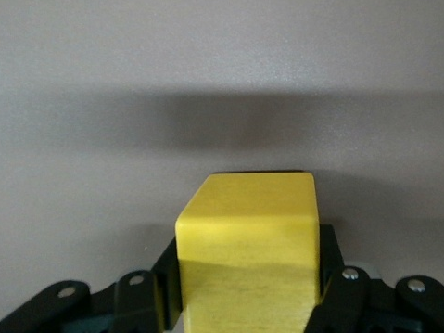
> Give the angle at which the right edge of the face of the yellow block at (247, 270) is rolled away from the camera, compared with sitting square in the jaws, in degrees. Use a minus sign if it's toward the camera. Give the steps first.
Normal (right, down, forward): (-0.20, 0.21, -0.96)
Line between the fingertips: (0.99, 0.00, -0.15)
Result: -3
